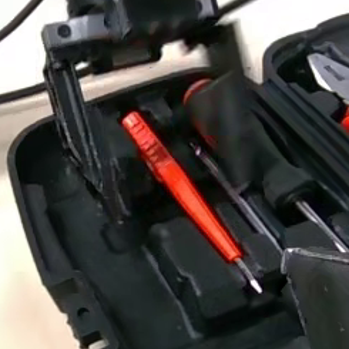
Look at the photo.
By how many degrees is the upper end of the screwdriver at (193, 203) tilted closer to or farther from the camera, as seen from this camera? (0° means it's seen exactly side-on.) 34° farther
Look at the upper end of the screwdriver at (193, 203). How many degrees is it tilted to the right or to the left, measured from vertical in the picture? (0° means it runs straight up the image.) 38° left
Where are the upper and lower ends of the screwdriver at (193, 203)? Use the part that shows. (125, 116) and (262, 292)
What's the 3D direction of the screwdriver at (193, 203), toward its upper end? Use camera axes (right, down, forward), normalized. (-0.50, -0.64, 0.59)
